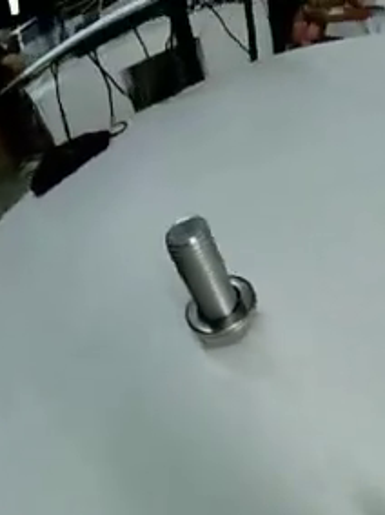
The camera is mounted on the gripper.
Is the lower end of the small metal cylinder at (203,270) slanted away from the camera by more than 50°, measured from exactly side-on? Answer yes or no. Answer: No.
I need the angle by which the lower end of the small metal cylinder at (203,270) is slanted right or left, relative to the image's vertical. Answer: Right by 24°.
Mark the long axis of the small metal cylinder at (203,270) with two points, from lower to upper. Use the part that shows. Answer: (226,320) and (181,221)
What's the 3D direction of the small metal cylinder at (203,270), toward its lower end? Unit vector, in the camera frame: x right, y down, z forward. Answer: (0.35, 0.73, 0.59)
